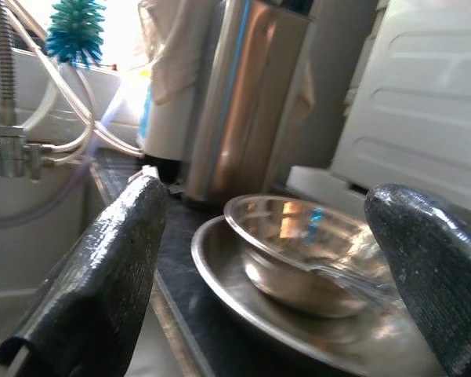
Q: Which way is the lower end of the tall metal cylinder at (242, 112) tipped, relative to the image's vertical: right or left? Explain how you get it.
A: Ends: lower (214, 207); upper (273, 4)
Result: left
